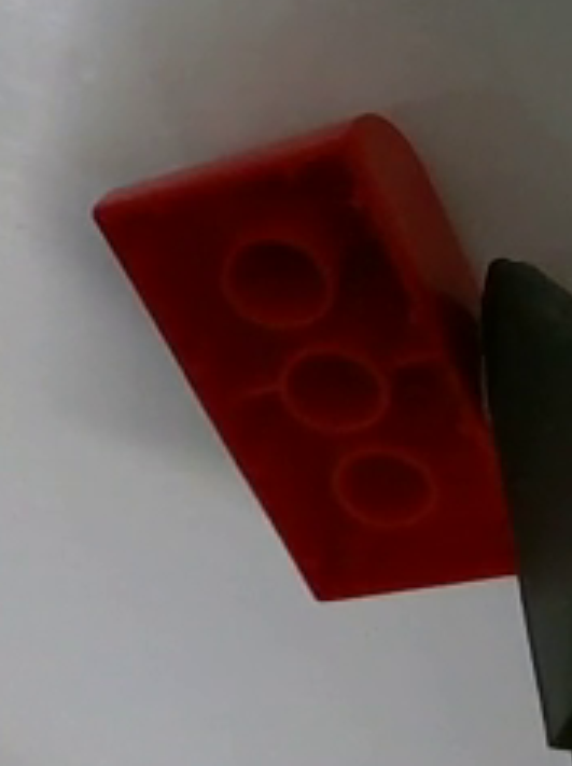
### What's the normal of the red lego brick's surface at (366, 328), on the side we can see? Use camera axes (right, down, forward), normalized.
x=-0.16, y=0.64, z=-0.75

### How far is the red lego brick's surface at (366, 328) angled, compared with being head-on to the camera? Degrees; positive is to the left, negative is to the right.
8

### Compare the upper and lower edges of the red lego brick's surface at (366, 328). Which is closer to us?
the upper edge

